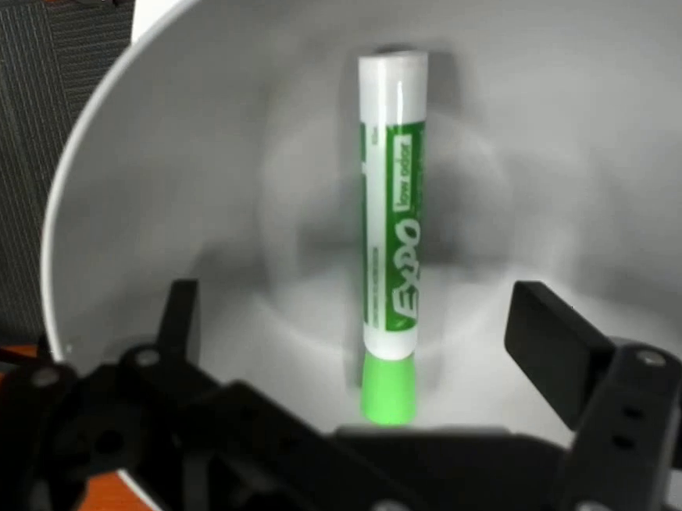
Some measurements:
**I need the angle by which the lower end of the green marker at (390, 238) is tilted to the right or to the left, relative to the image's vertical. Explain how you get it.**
Ends: lower (389, 425); upper (390, 52)
Result: 0 deg

